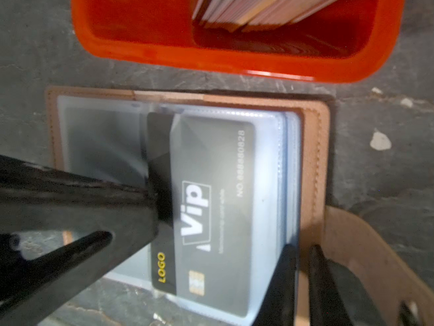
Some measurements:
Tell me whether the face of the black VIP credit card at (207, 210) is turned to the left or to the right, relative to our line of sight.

to the left

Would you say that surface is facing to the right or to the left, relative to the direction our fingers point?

to the left

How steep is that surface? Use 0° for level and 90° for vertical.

1°

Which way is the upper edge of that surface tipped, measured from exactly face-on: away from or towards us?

towards us

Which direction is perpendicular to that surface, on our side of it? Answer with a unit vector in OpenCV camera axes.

x=-0.57, y=0.24, z=-0.79

